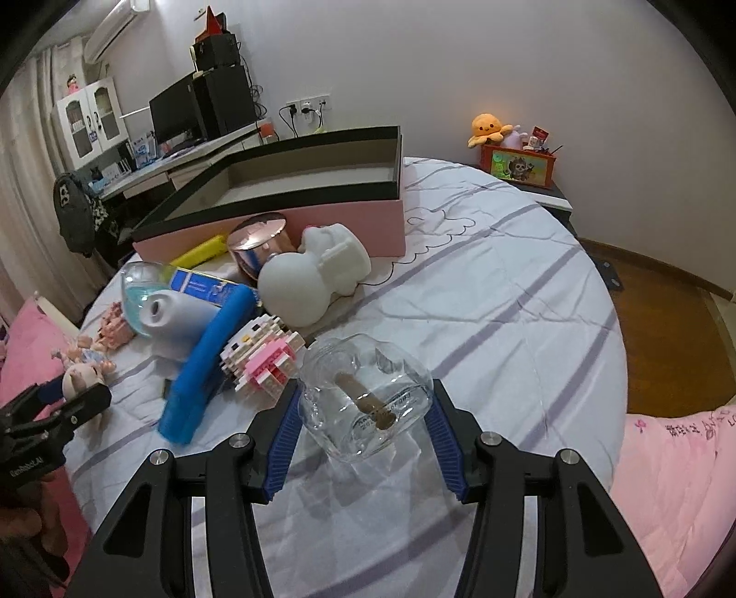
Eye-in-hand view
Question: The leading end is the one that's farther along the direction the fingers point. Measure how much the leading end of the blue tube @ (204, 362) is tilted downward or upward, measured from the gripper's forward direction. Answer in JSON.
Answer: {"direction": "up", "degrees": 45}

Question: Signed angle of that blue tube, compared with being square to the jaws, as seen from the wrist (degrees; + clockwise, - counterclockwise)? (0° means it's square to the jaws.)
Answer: 25

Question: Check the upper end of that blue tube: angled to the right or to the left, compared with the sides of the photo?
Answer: right

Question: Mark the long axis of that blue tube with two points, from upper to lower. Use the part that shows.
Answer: (248, 286) and (168, 440)

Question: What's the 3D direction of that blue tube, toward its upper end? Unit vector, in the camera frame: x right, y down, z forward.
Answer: [0.31, -0.79, 0.54]

